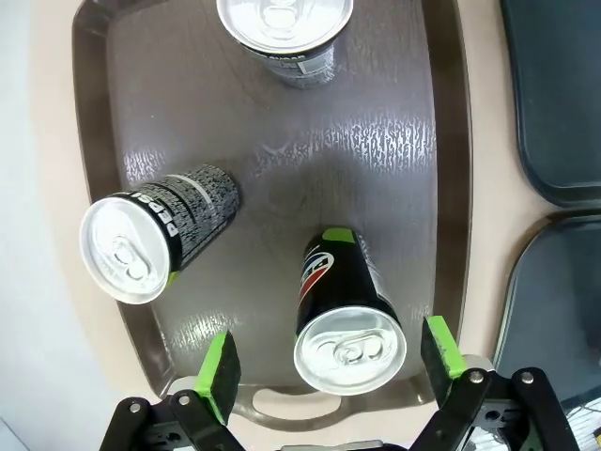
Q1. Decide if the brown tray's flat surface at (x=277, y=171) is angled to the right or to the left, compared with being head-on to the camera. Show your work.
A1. Normal (right, down, forward): x=-0.08, y=0.30, z=-0.95
Result: left

